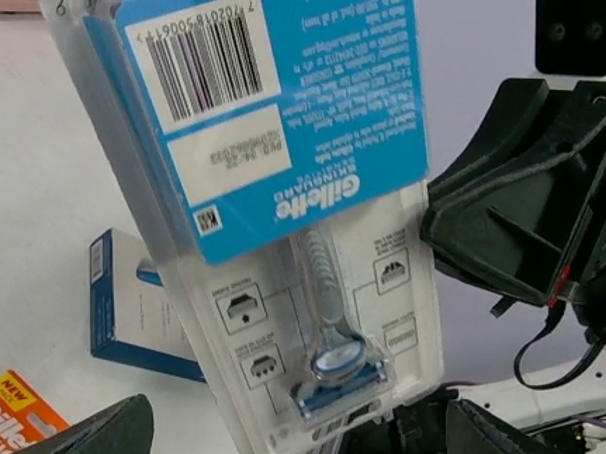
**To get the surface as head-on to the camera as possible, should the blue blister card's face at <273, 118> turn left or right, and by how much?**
Turn it left by 22°

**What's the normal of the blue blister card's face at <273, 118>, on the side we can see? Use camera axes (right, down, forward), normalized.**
x=0.42, y=0.29, z=-0.86

